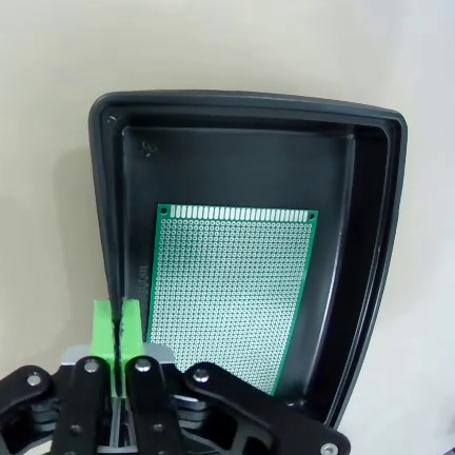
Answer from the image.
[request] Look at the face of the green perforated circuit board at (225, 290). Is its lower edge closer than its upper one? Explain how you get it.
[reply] Normal (right, down, forward): x=0.28, y=0.31, z=-0.91
Result: No.
